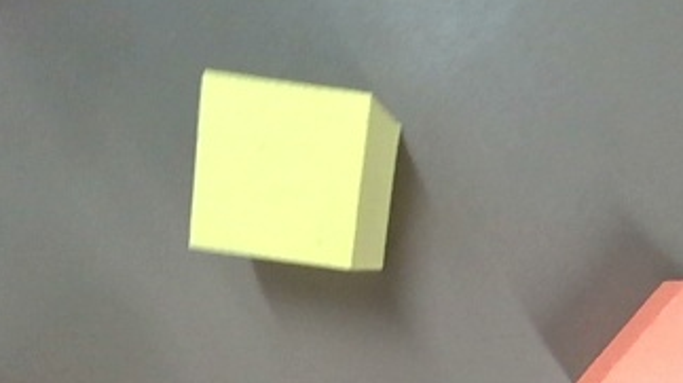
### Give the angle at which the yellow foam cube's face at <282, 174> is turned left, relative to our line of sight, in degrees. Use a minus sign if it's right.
17

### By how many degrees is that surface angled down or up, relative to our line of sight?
5 degrees up

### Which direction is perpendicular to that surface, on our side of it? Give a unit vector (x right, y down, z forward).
x=-0.22, y=-0.07, z=-0.97

